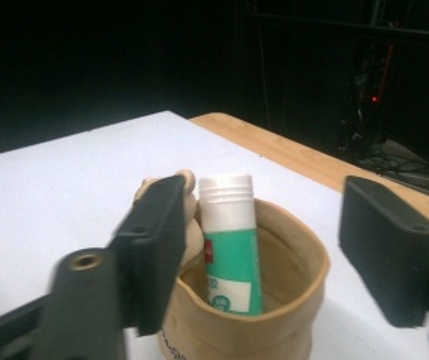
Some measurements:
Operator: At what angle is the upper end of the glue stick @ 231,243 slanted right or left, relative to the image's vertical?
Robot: left by 4°
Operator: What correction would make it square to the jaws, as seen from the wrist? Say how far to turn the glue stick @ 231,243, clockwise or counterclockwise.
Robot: turn it clockwise by 4°
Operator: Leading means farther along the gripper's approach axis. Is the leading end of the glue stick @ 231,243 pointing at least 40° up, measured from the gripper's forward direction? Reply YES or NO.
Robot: YES
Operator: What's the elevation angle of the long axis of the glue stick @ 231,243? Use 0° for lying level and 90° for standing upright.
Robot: 51°
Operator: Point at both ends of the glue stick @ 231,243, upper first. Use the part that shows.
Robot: 227,174 and 236,316
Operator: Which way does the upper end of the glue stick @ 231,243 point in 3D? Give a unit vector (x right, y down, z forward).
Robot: x=-0.06, y=-0.99, z=0.13
